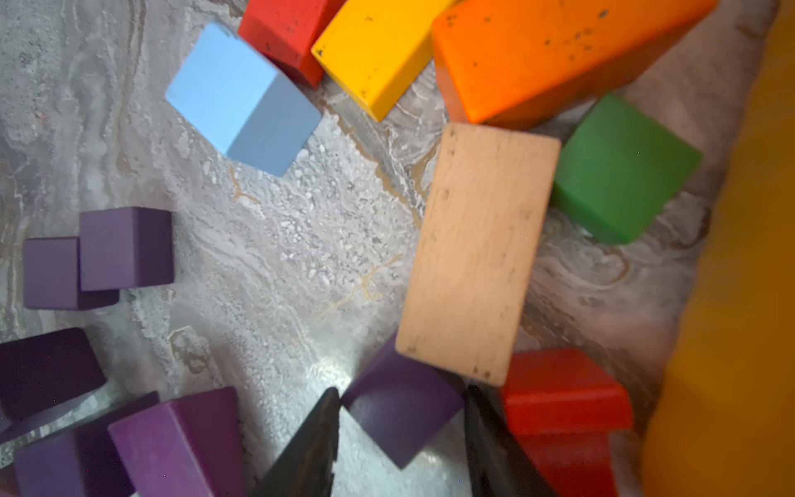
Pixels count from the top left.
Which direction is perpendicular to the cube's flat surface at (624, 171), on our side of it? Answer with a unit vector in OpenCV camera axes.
[-0.19, 0.01, -0.98]
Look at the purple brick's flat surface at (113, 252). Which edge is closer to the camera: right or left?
The right edge.
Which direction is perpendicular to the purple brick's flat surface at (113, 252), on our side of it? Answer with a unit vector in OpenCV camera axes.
[-0.20, 0.01, -0.98]
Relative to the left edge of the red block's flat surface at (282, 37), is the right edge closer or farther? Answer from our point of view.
Closer.
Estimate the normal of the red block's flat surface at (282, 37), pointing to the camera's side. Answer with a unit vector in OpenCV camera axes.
[-0.20, 0.04, -0.98]
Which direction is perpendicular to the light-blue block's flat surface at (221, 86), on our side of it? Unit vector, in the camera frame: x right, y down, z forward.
[-0.20, 0.02, -0.98]
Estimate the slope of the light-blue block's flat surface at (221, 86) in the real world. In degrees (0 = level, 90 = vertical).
1°.
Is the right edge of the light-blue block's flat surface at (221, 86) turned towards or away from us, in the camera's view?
Towards us.
